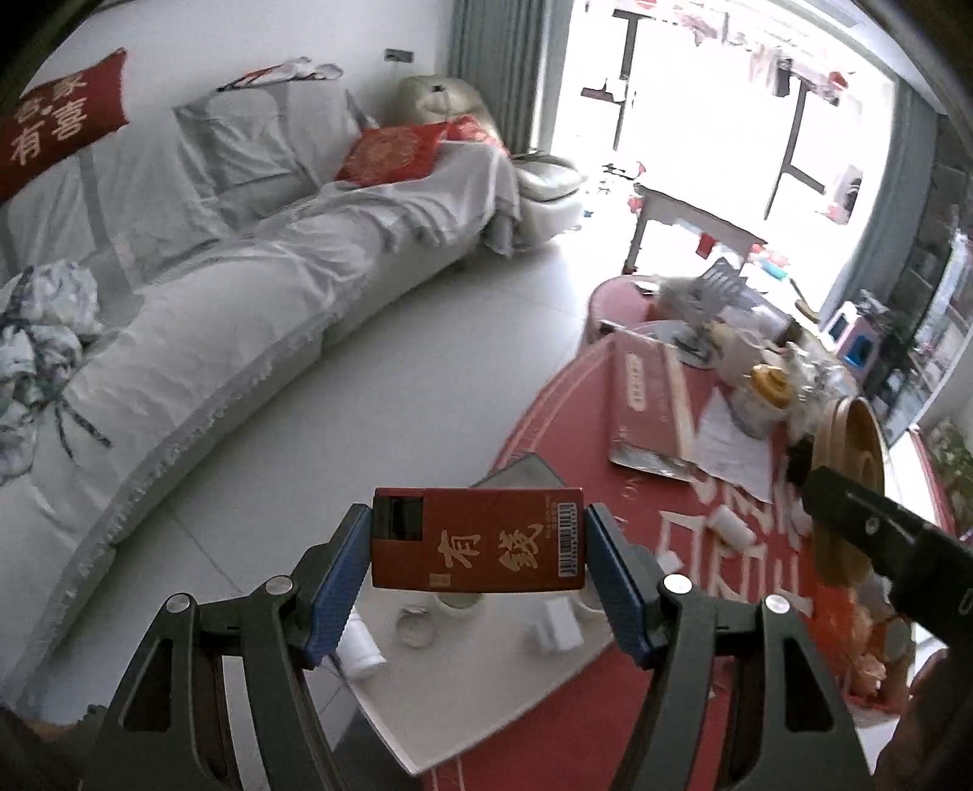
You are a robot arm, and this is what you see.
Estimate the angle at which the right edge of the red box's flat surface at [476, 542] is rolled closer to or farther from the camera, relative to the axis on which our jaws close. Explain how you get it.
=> Normal (right, down, forward): [-0.02, -0.39, -0.92]
Line between the fingertips: [1.00, 0.01, 0.04]
Result: 3° closer
